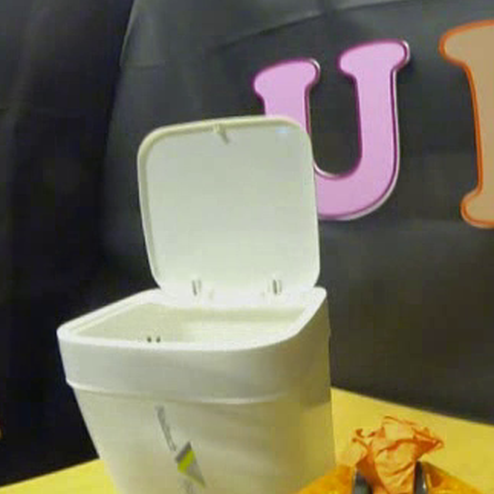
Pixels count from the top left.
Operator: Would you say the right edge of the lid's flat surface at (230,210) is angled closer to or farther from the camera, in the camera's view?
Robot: closer to the camera
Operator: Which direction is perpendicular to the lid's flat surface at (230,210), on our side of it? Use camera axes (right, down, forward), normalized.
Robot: (-0.38, 0.20, -0.90)
